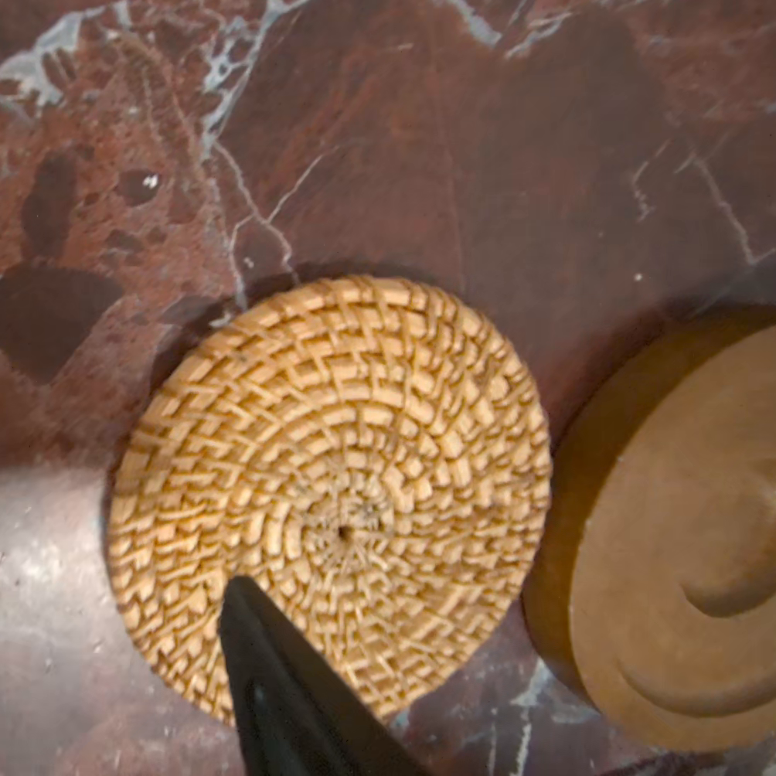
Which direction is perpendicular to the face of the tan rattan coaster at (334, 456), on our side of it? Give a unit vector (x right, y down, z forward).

[0.64, 0.29, -0.71]

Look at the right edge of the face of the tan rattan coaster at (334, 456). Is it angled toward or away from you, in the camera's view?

Away from me

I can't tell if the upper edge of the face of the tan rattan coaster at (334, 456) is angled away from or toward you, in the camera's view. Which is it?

Toward me

